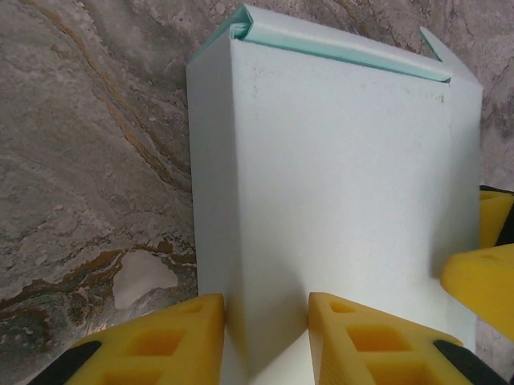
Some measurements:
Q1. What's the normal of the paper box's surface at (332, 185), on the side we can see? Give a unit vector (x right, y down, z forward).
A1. (0.52, 0.04, -0.85)

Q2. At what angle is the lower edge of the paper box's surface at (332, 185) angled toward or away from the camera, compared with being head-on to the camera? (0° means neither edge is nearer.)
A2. 2 degrees away.

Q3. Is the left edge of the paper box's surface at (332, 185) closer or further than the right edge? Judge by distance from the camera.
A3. Closer.

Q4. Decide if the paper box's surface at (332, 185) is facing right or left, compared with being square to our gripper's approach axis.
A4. Right.

